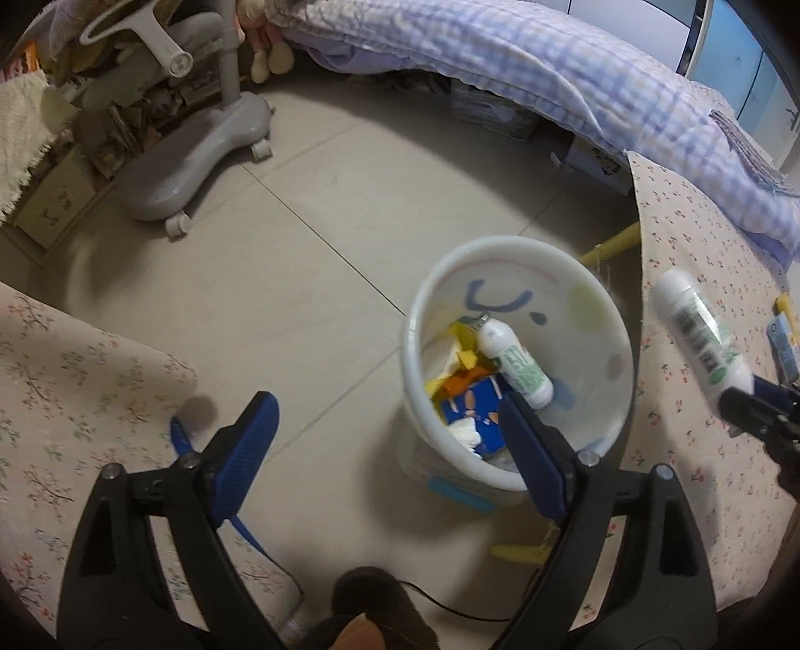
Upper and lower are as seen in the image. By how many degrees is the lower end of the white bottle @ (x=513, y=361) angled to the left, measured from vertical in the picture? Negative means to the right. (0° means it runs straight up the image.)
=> -39
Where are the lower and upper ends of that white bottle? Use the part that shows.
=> (x=547, y=404) and (x=478, y=319)
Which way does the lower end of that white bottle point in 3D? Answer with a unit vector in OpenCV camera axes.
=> (0.67, 0.74, 0.01)
